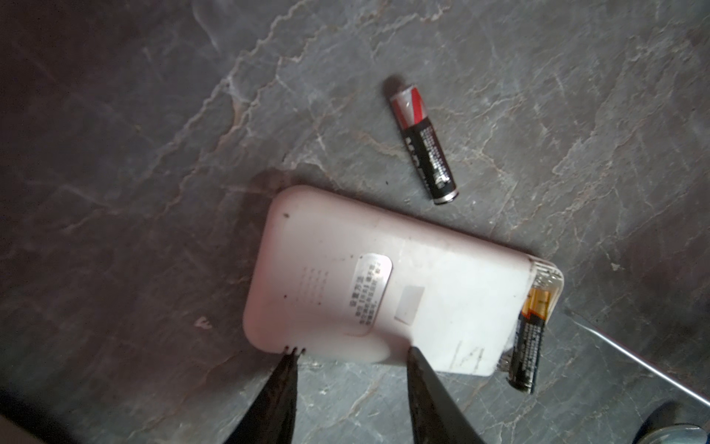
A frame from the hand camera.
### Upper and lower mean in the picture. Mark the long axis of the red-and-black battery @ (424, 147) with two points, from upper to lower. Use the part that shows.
(400, 88) and (447, 203)

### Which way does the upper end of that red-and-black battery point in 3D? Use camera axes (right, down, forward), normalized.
(-0.47, -0.83, -0.30)

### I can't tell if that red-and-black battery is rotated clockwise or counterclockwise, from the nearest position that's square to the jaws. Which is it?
Counterclockwise.

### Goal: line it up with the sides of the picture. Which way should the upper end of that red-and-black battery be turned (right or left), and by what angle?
Turn it right by 22 degrees.

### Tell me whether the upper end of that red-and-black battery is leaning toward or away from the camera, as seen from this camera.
Toward.

